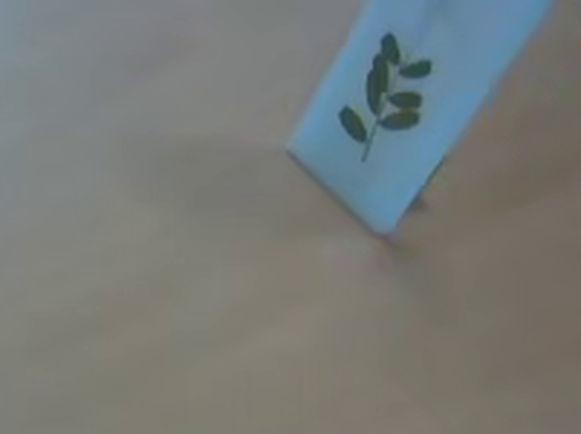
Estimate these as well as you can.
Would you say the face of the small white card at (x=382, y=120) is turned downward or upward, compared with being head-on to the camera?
Up
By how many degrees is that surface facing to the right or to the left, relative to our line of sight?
Left by 20°
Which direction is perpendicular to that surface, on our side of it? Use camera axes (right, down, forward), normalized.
[-0.38, -0.23, -0.90]
